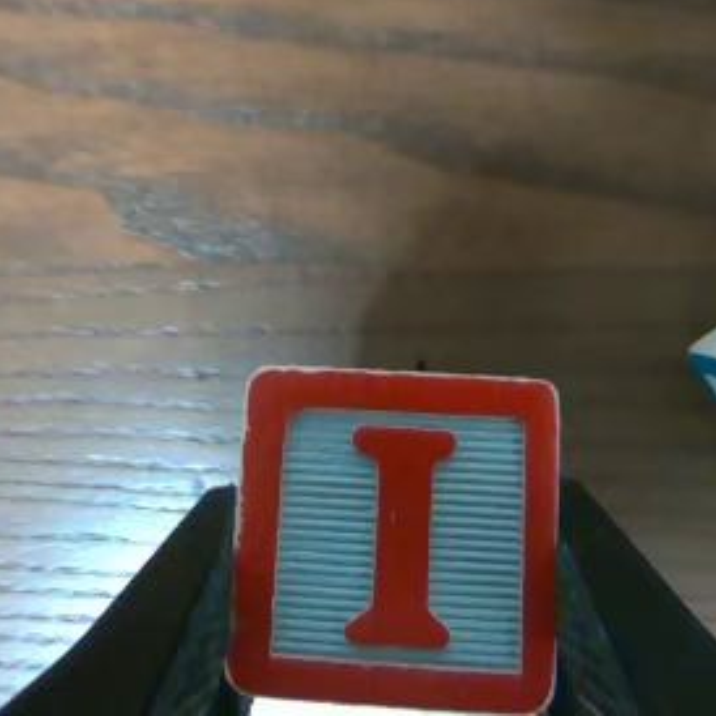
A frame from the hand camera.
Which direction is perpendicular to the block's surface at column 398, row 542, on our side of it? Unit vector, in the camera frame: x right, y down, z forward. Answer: (-0.09, 0.02, -1.00)
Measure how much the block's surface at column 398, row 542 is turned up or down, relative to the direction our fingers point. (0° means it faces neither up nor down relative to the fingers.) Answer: 31 degrees up.
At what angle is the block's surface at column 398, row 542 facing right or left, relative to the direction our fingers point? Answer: 4 degrees left.
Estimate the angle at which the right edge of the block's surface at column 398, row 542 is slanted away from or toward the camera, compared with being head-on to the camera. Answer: 2 degrees toward the camera.
